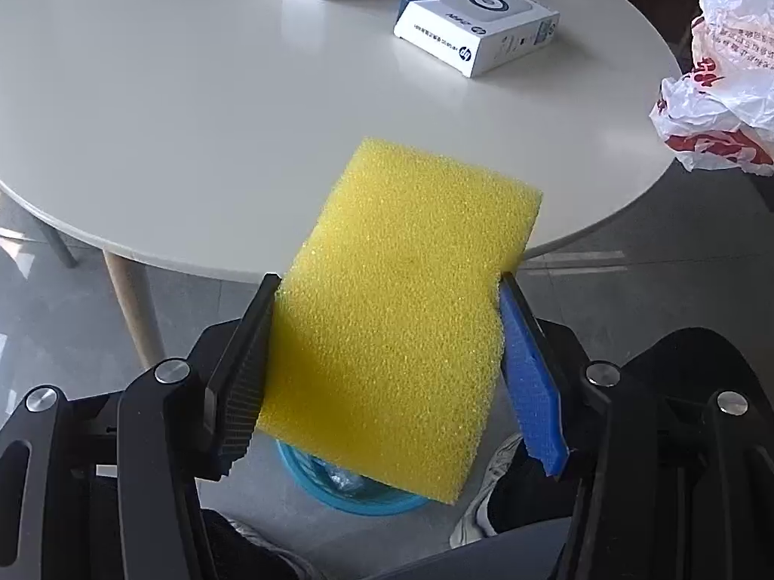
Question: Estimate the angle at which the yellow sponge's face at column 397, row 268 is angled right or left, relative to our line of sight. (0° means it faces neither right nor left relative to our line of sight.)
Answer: 4 degrees right.

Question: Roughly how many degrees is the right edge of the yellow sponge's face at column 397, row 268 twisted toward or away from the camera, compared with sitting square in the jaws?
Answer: 2 degrees away.

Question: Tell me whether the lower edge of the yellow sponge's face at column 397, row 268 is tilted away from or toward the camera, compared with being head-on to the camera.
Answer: Toward.

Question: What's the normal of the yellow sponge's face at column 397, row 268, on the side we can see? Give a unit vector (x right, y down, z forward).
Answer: (0.05, -0.42, -0.91)

